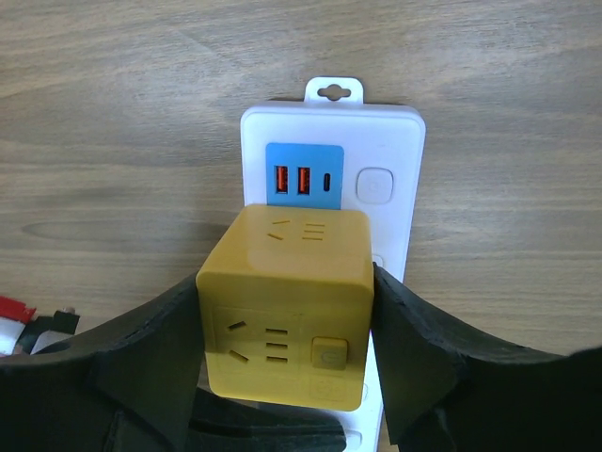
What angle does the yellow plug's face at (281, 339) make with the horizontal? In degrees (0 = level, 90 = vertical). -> 4 degrees
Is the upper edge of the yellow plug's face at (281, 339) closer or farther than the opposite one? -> closer
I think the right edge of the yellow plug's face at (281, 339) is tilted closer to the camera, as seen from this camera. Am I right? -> yes
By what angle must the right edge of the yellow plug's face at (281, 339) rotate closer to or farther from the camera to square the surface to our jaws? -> turn it 7 degrees farther from the camera
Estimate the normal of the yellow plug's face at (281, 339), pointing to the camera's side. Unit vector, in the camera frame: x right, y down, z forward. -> (-0.13, 0.37, -0.92)
